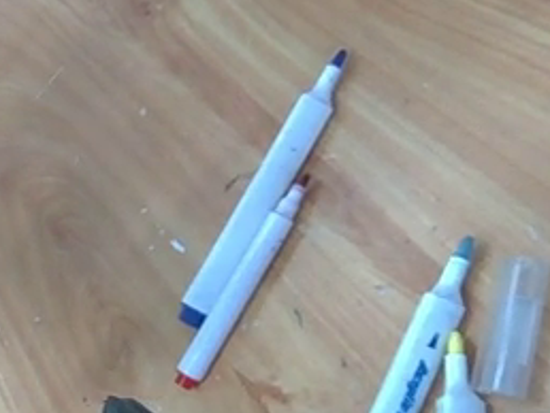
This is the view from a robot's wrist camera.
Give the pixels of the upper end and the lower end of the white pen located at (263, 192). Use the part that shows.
(347, 51) and (186, 322)
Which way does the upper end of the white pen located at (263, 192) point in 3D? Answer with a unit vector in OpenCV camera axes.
x=0.49, y=-0.87, z=0.06
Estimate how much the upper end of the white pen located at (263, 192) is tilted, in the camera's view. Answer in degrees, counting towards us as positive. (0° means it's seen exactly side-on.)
-4
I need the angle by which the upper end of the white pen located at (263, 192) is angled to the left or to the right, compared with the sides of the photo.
31 deg to the right
